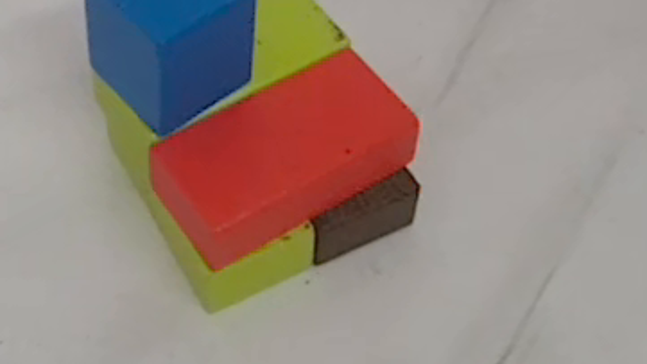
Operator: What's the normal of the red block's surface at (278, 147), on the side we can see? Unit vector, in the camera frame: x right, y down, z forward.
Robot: (0.07, -0.62, -0.79)
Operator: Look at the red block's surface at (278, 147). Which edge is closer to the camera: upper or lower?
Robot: Lower
